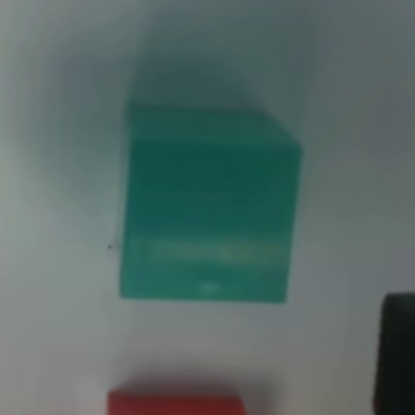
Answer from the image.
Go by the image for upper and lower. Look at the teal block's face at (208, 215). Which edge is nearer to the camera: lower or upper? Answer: upper
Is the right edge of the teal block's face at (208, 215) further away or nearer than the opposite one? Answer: further away
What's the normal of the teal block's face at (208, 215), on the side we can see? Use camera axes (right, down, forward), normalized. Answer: [0.16, 0.27, -0.95]
